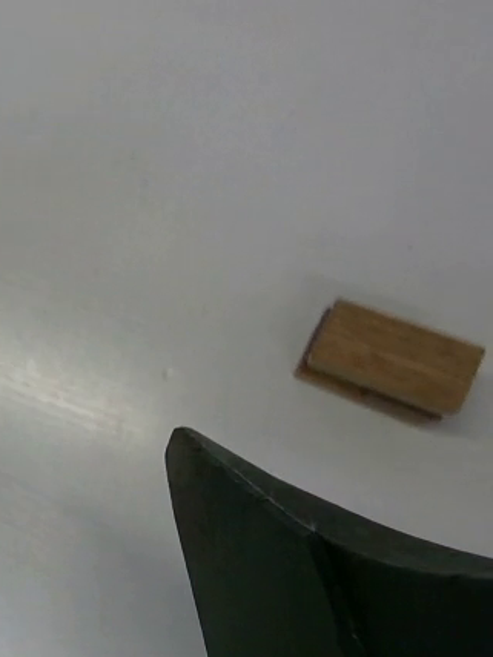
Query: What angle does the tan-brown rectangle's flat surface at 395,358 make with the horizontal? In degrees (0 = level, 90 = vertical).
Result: 2 degrees
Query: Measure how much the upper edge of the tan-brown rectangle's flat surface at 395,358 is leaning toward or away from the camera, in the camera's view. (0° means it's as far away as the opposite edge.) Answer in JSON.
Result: {"direction": "away", "degrees": 9}
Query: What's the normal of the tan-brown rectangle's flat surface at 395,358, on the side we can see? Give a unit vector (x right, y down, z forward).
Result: x=0.03, y=-0.20, z=-0.98
